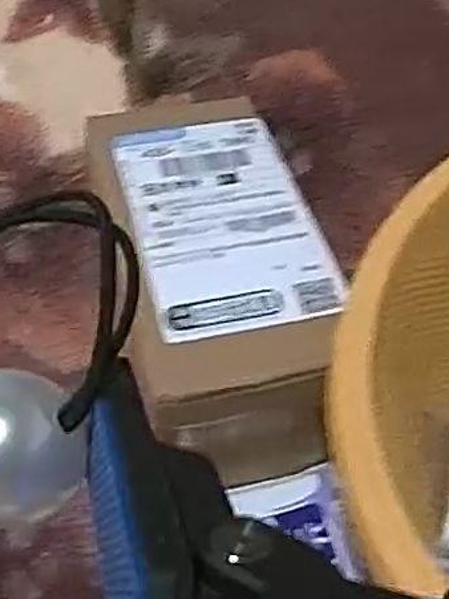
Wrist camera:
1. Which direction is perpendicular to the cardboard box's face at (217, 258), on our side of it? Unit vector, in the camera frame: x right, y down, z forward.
[0.04, -0.67, -0.74]
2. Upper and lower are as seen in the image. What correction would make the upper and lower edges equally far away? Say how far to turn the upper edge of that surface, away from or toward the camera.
Turn it toward the camera by 45°.
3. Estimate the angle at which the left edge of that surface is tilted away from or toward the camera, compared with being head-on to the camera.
Toward the camera by 3°.
